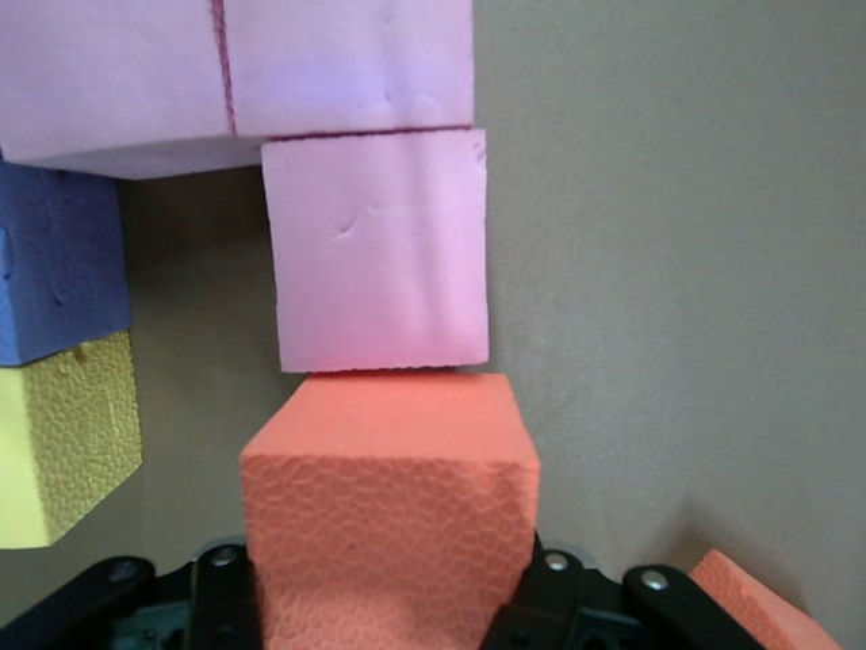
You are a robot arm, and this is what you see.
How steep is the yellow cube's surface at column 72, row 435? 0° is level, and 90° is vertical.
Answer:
88 degrees.
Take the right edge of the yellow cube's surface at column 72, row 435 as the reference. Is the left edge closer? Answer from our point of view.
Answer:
Yes.
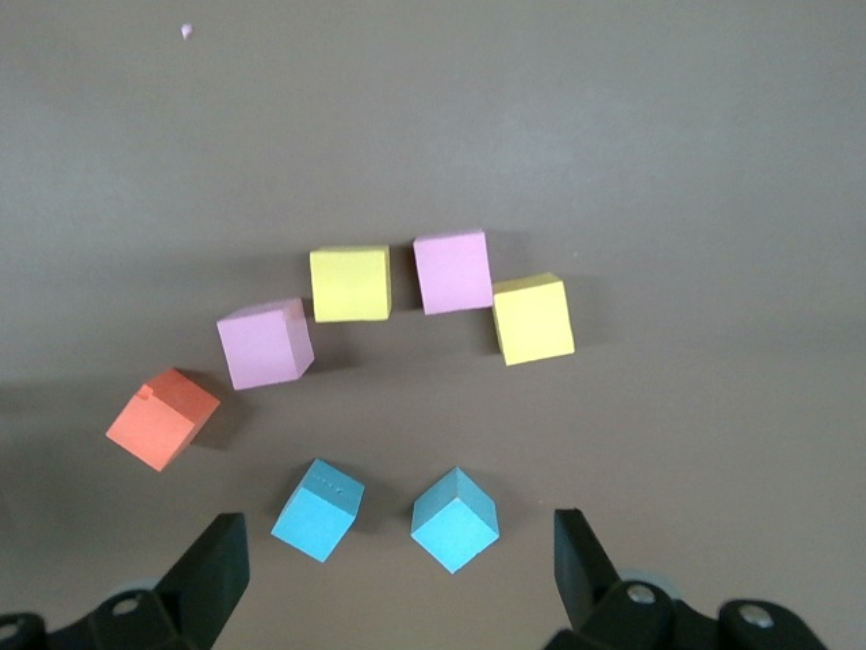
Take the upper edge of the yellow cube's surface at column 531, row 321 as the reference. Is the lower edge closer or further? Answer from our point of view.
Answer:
Further.
